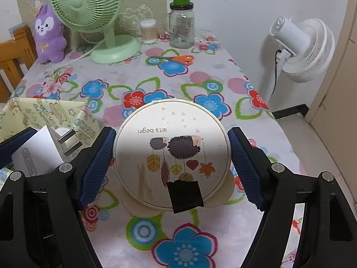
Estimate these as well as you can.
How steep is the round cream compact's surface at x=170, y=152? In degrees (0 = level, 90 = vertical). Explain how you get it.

Normal (right, down, forward): x=0.02, y=-0.33, z=-0.94
Up: x=-0.02, y=-0.59, z=-0.81
Result: 17 degrees

